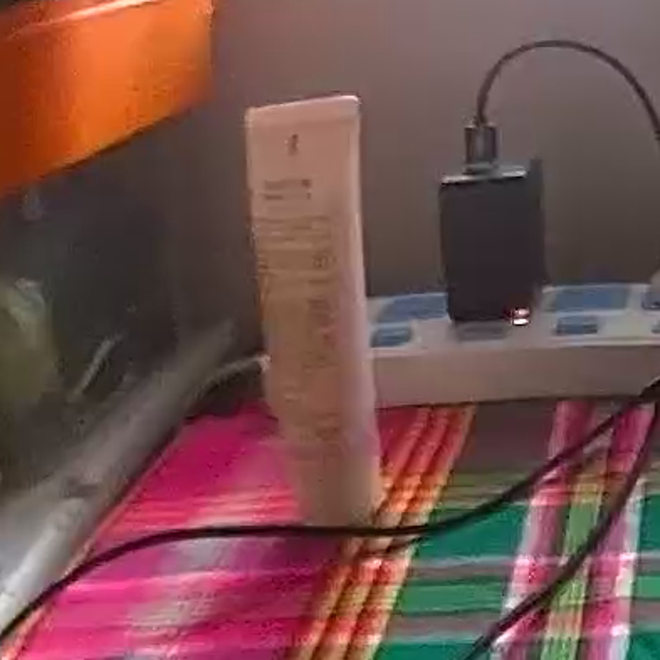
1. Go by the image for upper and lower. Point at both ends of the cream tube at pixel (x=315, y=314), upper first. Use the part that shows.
(x=305, y=97) and (x=342, y=530)
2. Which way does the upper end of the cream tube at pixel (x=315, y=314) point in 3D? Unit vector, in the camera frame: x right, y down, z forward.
(-0.14, -0.96, -0.24)
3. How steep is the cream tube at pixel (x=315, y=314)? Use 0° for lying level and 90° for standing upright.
84°.
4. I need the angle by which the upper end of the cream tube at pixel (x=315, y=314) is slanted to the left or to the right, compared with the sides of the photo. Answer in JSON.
{"direction": "left", "degrees": 5}
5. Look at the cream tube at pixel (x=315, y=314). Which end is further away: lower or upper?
The lower end.
